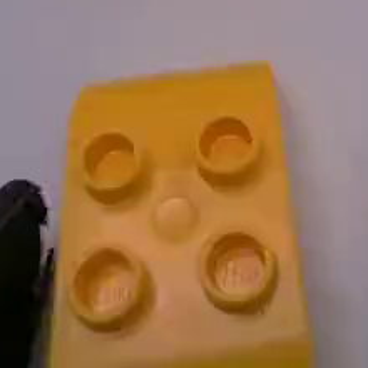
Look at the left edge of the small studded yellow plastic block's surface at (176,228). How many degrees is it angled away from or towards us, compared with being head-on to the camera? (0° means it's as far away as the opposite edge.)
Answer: Away from us by 10 deg.
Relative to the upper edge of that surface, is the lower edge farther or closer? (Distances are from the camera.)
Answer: Closer.
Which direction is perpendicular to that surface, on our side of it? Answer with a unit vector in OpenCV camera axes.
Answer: x=-0.16, y=-0.39, z=-0.91
